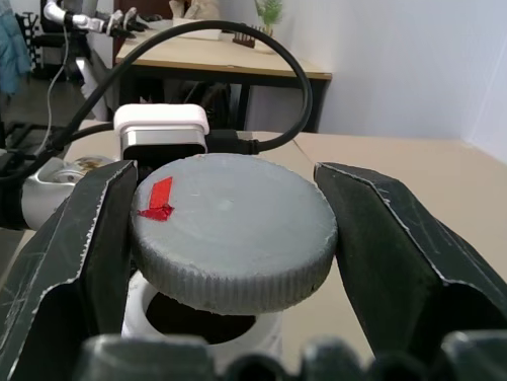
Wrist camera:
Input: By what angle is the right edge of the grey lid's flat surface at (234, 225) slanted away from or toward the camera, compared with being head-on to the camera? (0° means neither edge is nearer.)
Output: away by 7°
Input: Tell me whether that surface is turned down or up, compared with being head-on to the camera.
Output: up
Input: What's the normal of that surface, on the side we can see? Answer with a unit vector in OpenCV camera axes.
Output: x=0.10, y=-0.83, z=-0.55
